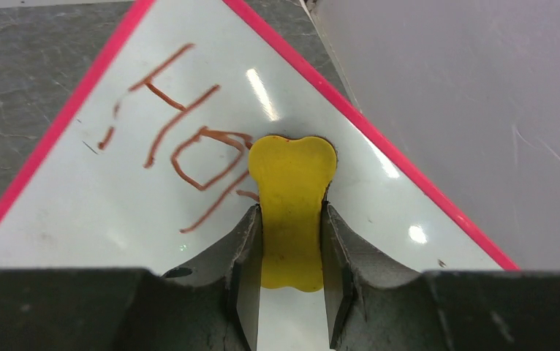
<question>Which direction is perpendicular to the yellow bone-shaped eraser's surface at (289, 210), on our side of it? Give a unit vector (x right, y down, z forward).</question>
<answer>[-0.12, 0.03, -0.99]</answer>
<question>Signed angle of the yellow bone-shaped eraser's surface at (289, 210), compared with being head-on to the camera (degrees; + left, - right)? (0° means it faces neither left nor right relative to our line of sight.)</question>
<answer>5</answer>
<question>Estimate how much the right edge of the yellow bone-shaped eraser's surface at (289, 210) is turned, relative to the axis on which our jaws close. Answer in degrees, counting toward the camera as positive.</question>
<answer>4</answer>
